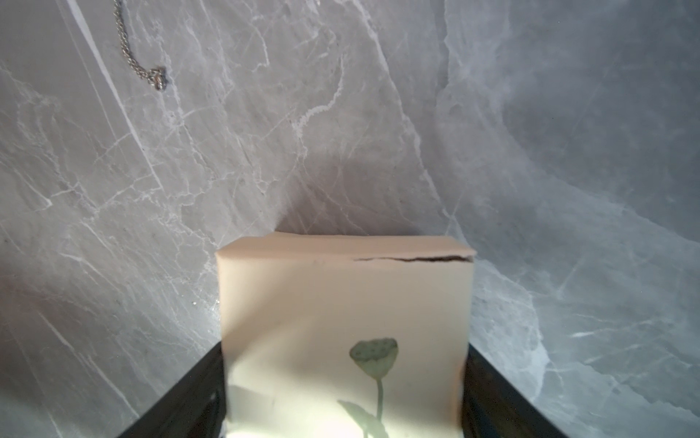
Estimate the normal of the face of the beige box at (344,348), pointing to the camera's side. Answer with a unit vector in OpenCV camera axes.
(-0.01, 0.09, -1.00)
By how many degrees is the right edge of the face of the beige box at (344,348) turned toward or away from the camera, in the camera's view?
2 degrees toward the camera
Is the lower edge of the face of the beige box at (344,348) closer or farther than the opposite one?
farther
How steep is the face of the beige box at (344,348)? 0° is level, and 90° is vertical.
4 degrees
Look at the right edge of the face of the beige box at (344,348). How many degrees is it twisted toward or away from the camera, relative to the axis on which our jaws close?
2 degrees toward the camera
